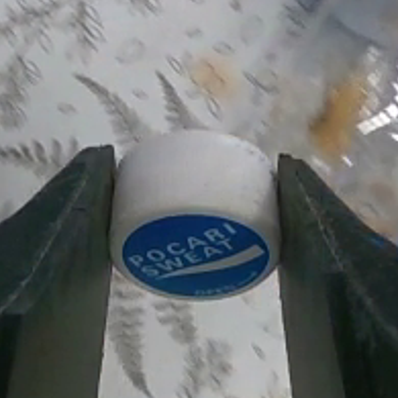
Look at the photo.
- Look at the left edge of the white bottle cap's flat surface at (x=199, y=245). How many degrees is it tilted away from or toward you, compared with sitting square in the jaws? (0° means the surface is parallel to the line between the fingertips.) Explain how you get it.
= Normal (right, down, forward): x=-0.02, y=0.75, z=-0.67
Line between the fingertips: x=1.00, y=0.01, z=-0.01
Result: 0°
